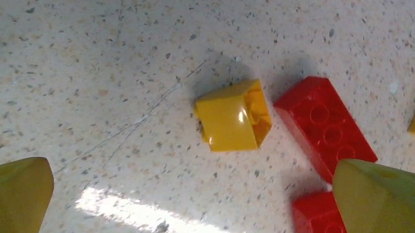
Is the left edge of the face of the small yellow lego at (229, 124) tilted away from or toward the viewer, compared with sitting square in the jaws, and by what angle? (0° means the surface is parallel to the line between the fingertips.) away from the viewer by 26 deg
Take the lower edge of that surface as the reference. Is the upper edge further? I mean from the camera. no
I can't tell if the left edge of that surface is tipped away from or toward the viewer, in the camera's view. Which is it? away from the viewer
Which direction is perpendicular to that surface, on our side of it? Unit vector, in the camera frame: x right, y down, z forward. [-0.39, 0.35, -0.85]
